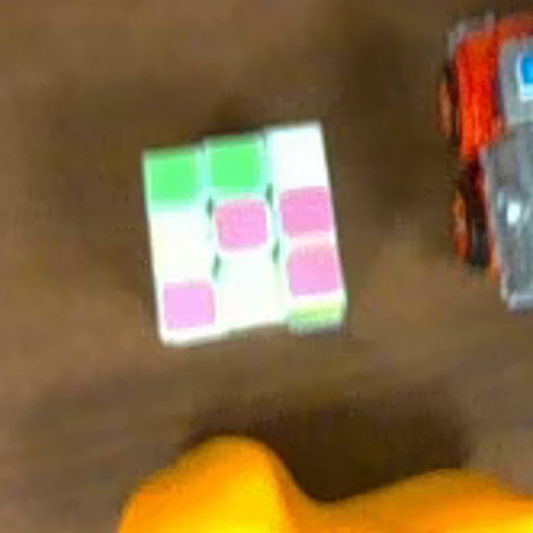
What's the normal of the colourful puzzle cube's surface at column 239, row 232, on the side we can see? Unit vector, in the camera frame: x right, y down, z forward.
(-0.07, -0.07, -1.00)

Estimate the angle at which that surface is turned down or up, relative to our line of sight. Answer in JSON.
{"direction": "up", "degrees": 6}

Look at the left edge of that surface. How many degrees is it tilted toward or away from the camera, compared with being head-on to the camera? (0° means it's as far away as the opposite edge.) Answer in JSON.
{"direction": "away", "degrees": 5}

